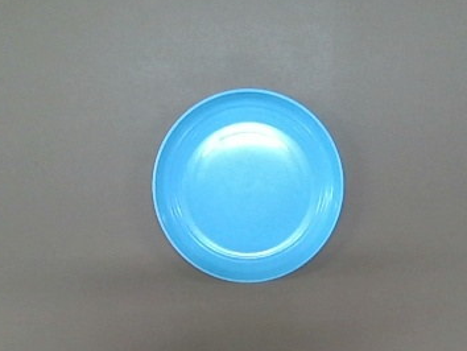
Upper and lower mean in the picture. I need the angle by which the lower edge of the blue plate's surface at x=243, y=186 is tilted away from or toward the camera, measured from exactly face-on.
3° away from the camera
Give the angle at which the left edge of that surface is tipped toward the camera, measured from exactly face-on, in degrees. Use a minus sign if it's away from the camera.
1
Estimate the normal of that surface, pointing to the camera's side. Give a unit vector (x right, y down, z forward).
(0.00, 0.03, -1.00)
